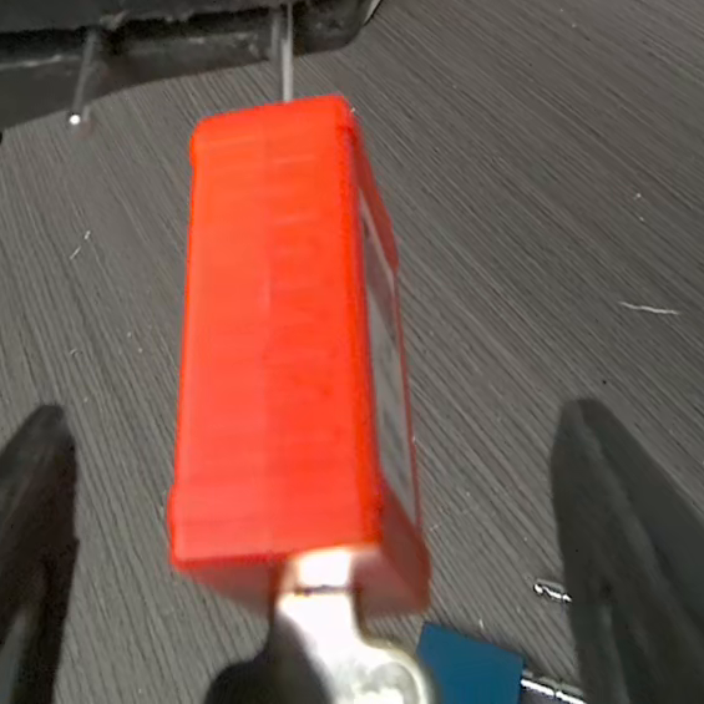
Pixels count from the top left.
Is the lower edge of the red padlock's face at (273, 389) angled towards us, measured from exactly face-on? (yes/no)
Yes
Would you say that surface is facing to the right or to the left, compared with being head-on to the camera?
Left
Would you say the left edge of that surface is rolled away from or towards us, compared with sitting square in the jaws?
Away
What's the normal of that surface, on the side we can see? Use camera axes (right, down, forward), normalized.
[-0.25, -0.36, -0.90]
